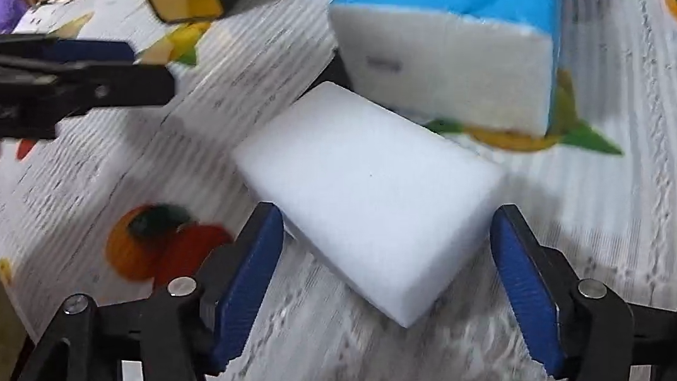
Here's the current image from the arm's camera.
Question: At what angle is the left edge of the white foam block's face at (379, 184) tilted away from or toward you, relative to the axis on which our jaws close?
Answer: 7 degrees away

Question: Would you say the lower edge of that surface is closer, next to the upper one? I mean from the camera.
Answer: yes

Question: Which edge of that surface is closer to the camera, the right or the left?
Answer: right

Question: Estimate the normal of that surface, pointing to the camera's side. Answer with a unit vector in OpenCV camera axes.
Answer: (-0.21, -0.53, -0.82)

